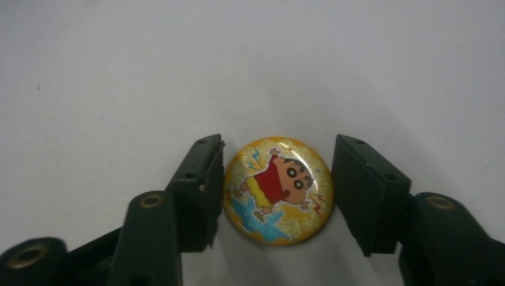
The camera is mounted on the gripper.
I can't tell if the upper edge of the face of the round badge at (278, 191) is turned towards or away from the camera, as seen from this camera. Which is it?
Away.

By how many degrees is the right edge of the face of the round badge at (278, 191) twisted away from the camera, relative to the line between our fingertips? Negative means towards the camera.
-3

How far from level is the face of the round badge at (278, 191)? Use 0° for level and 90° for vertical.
3 deg.

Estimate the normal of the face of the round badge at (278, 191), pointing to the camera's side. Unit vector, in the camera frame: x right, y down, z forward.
[-0.04, -0.41, -0.91]

